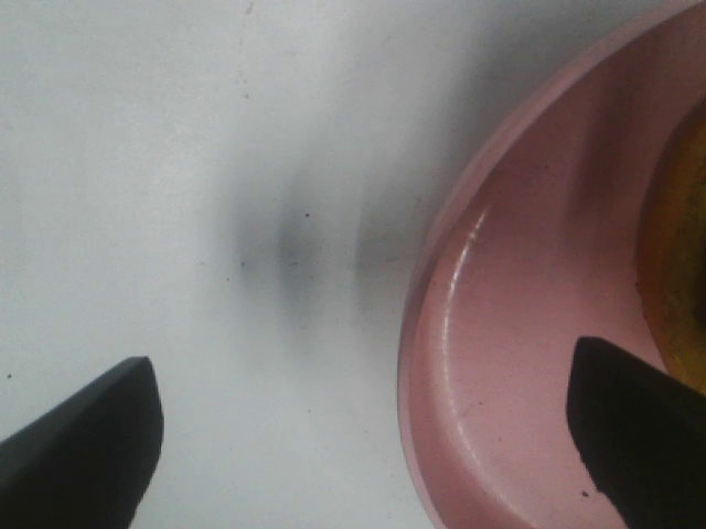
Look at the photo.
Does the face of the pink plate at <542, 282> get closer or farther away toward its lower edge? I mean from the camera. Farther away
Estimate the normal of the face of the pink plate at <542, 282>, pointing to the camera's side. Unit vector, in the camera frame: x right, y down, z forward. (0.00, 0.37, -0.93)
